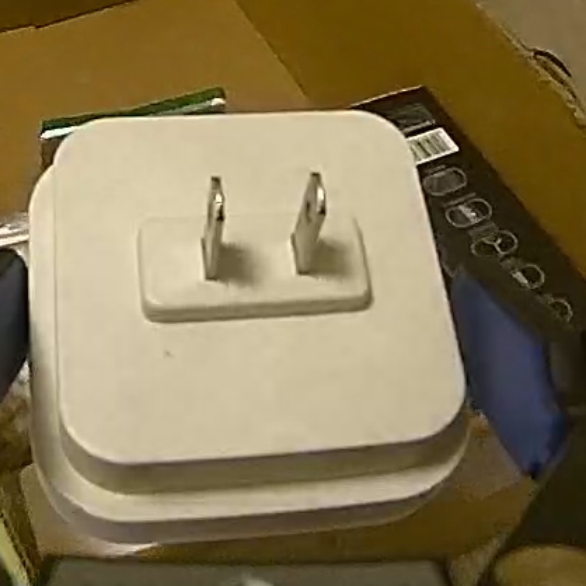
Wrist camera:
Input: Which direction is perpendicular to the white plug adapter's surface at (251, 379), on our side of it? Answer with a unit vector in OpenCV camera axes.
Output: (0.07, -0.53, -0.85)
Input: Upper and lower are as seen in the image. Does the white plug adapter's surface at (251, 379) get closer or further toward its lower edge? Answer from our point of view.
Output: Closer.
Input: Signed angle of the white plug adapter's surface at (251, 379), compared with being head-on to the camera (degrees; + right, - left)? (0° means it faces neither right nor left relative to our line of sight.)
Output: 3
